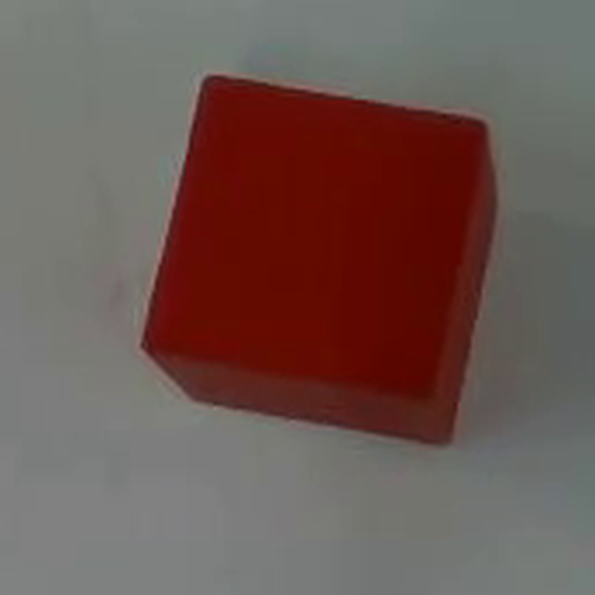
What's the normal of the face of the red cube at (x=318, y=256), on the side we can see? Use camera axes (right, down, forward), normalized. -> [-0.17, -0.27, -0.95]
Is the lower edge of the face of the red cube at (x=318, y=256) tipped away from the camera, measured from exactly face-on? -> No.
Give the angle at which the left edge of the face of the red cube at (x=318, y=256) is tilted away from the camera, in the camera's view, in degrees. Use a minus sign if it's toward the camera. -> 9
